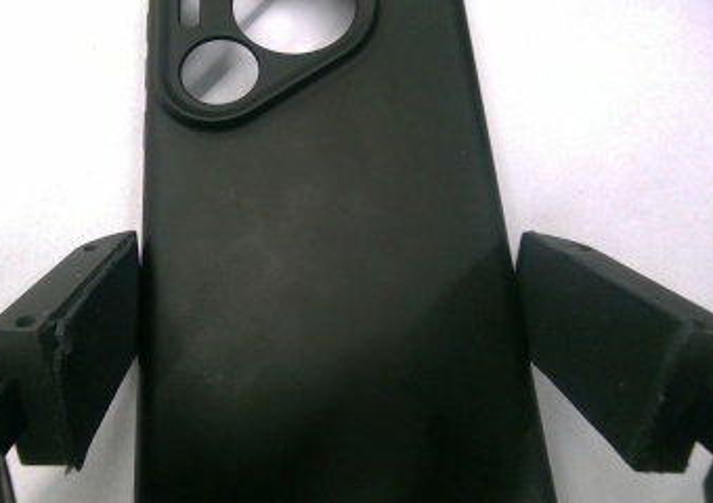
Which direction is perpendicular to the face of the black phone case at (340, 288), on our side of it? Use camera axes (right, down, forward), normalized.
x=0.11, y=-0.19, z=-0.97
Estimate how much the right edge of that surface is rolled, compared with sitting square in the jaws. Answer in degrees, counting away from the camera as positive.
-3
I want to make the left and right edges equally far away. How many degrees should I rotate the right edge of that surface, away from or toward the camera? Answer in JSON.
{"turn": "toward", "degrees": 5}
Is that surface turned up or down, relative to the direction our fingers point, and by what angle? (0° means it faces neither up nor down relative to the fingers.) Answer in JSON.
{"direction": "up", "degrees": 29}
